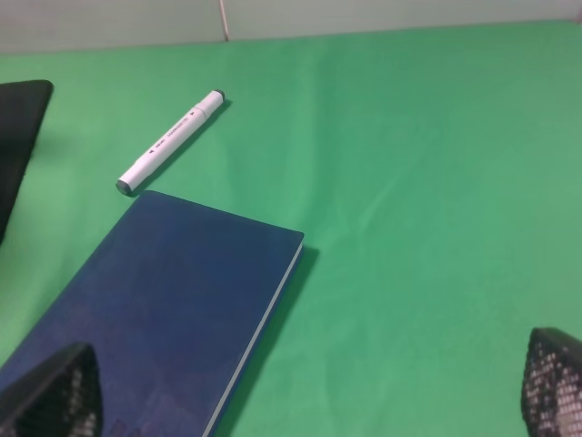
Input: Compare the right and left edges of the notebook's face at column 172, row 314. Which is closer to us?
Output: Right
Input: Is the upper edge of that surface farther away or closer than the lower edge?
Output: Farther away
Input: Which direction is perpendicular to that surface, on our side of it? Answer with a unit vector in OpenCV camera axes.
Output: (-0.08, -0.64, -0.77)
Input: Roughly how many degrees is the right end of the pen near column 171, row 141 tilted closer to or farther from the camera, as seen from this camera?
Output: 30 degrees farther
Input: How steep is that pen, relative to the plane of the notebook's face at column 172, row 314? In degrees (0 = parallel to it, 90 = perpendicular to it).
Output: 1 degree
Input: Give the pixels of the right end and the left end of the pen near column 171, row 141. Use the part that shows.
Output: column 222, row 93 and column 118, row 190
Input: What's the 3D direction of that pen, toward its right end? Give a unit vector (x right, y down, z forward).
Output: (0.52, -0.67, 0.53)
